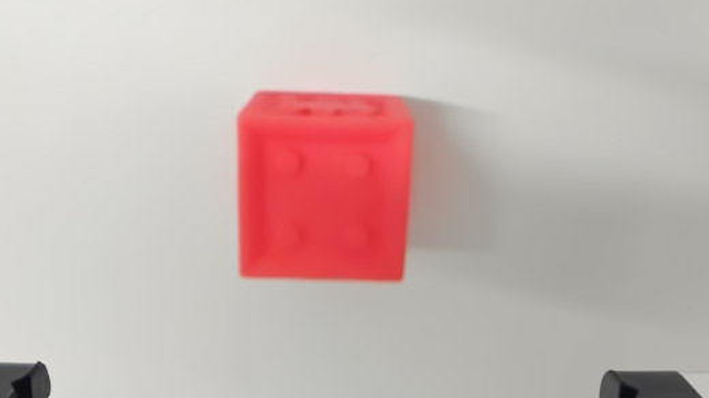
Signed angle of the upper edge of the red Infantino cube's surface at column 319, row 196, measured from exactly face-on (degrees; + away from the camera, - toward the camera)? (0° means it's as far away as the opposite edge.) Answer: -15
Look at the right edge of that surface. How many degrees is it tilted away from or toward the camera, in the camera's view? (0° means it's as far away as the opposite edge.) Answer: Away by 1°
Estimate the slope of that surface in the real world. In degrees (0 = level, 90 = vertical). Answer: 2°
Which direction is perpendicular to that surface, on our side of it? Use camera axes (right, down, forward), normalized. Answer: x=0.06, y=0.26, z=-0.96
